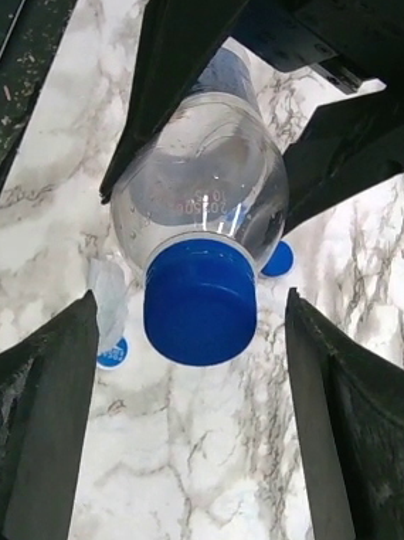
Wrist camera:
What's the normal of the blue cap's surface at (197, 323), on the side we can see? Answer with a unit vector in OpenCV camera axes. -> [0.04, 0.56, -0.83]
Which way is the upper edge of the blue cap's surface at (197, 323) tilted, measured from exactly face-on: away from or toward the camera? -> Toward the camera
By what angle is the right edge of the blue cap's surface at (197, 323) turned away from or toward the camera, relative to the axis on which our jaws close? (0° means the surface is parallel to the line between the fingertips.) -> Away from the camera by 3 degrees
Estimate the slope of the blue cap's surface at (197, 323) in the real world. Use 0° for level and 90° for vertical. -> 44 degrees
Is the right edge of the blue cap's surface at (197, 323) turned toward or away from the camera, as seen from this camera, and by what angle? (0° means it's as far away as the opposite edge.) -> Away from the camera by 2 degrees
